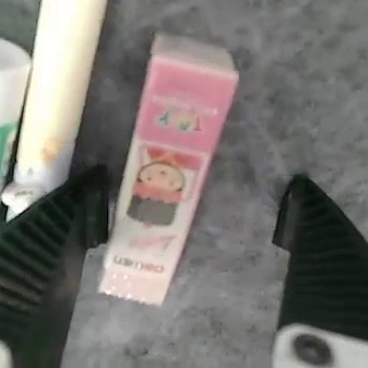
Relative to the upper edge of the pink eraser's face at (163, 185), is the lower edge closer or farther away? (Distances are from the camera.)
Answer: Farther away.
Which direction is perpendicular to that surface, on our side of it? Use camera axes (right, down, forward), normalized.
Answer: x=0.03, y=0.54, z=-0.84
